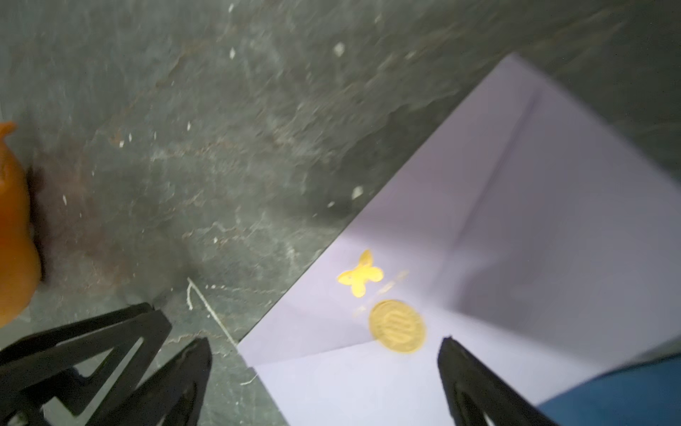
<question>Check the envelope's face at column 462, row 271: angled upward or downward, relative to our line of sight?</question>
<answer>Down</answer>
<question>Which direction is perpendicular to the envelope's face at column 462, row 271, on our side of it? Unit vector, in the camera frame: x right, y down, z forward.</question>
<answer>[-0.35, 0.12, -0.93]</answer>
